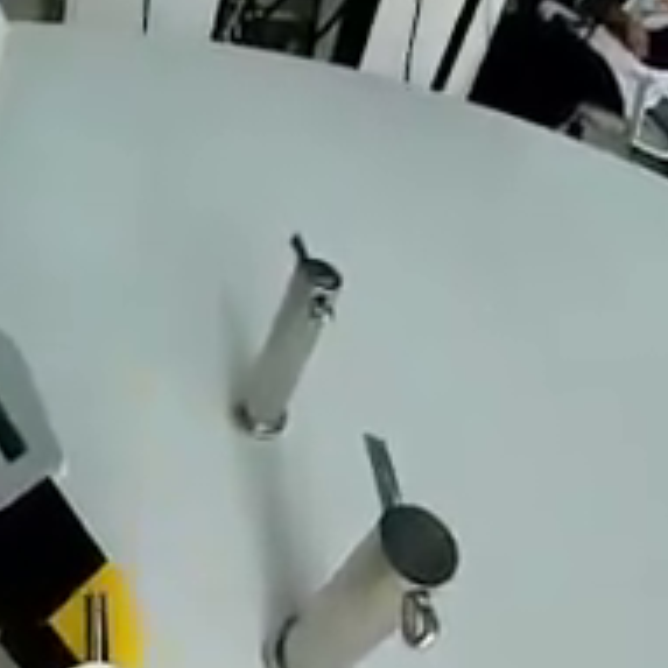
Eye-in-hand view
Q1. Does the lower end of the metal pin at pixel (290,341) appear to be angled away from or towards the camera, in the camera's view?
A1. away

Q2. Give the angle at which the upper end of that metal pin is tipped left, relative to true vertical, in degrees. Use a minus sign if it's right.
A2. 0

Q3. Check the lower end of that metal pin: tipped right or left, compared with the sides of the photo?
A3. left

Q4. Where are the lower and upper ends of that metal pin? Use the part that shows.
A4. (248,433) and (330,249)

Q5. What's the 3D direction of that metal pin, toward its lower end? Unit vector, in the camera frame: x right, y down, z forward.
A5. (-0.36, 0.71, 0.61)

